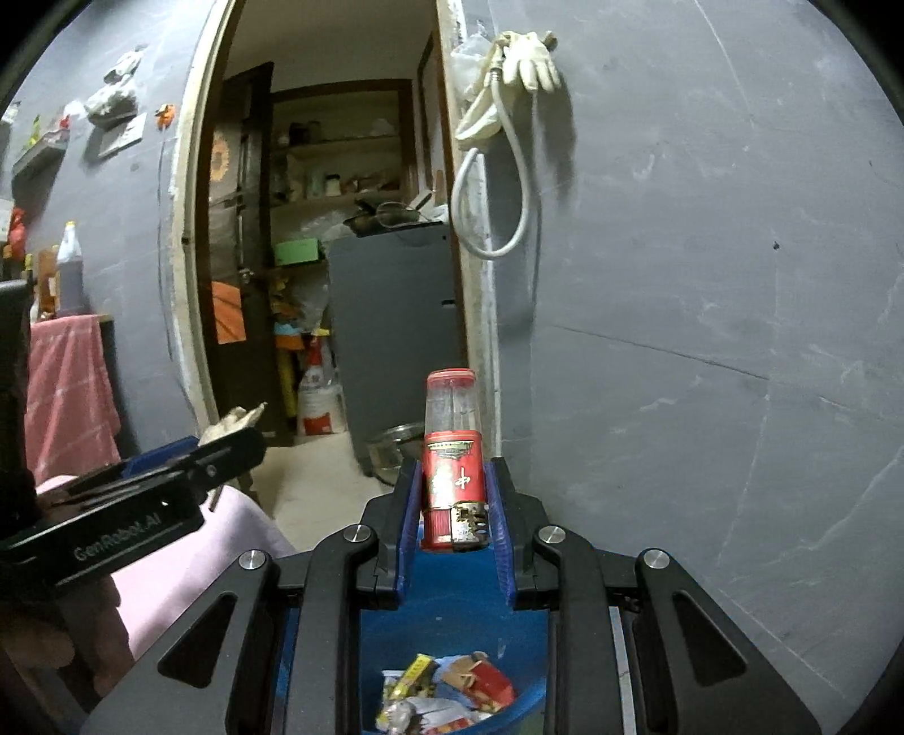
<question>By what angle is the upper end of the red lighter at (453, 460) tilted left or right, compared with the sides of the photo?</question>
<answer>left by 1°</answer>
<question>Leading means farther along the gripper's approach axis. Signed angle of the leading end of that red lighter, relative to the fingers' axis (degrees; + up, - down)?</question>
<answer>28</answer>
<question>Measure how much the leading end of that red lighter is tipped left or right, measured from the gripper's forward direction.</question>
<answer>0°</answer>
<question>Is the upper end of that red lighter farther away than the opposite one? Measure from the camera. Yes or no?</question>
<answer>yes</answer>
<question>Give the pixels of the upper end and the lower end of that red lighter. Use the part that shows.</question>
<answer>(451, 368) and (454, 551)</answer>
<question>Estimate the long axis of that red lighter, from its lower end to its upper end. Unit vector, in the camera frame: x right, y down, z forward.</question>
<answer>(-0.01, -0.66, 0.75)</answer>
